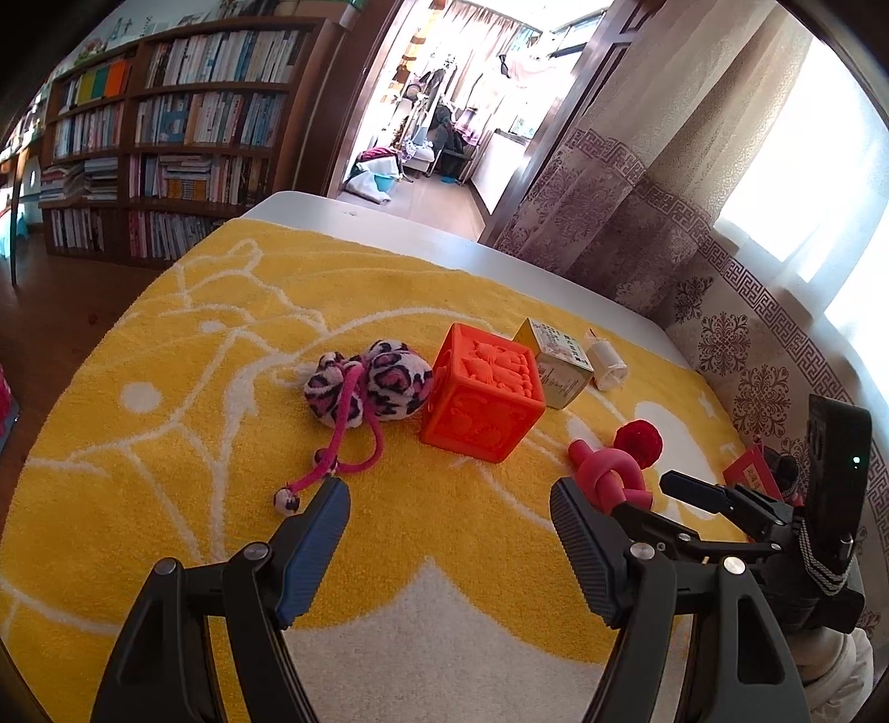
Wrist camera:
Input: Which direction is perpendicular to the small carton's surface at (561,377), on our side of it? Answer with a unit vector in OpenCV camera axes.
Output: x=0.03, y=0.60, z=-0.80
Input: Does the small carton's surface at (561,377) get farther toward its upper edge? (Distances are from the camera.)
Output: no
